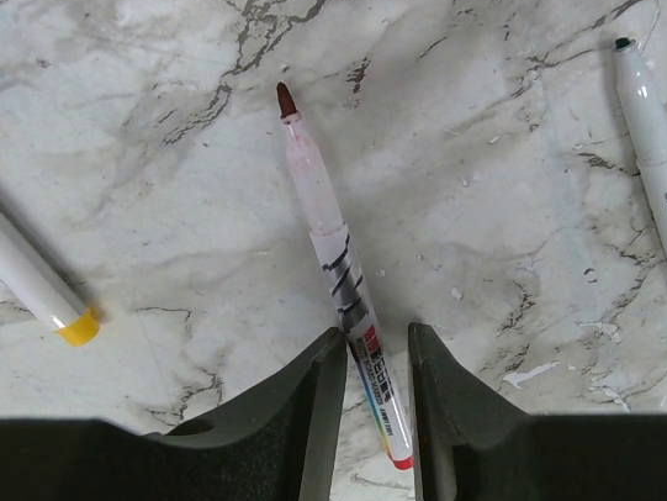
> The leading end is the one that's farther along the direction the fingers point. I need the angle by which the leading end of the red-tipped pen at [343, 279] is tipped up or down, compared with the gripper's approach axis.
up by 70 deg
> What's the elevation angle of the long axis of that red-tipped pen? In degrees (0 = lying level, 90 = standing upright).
4 deg
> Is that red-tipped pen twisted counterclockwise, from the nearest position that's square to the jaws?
yes
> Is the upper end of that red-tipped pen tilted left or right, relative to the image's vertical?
left
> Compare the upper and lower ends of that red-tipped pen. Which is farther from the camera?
lower
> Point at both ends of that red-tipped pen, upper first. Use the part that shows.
[277, 83] and [408, 470]
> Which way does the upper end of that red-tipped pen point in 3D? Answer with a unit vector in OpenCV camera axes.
(-0.29, -0.87, -0.41)
